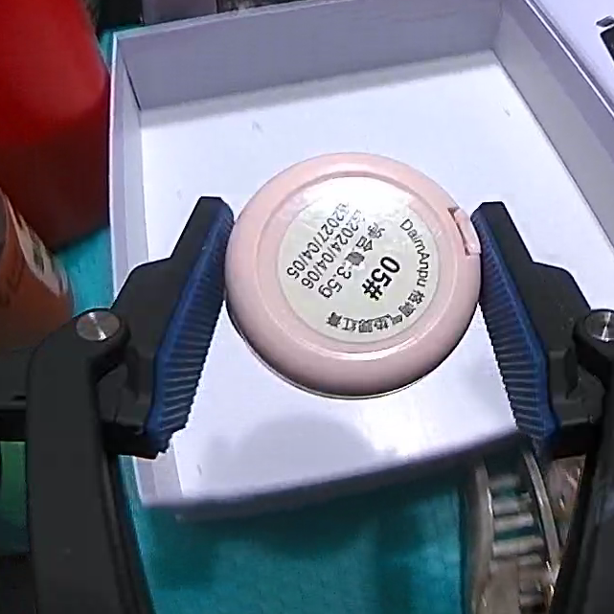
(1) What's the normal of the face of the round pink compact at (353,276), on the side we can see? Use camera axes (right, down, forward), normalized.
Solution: [-0.03, -0.21, -0.98]
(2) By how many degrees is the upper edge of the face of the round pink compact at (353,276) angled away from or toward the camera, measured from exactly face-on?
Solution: 15° away from the camera.
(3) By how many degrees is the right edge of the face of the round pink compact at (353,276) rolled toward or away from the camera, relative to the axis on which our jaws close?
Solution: 1° away from the camera.
